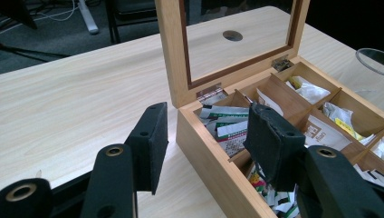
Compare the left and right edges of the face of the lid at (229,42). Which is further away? right
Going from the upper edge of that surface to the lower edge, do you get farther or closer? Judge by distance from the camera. farther
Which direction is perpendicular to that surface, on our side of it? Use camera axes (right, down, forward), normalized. (0.54, 0.35, -0.77)
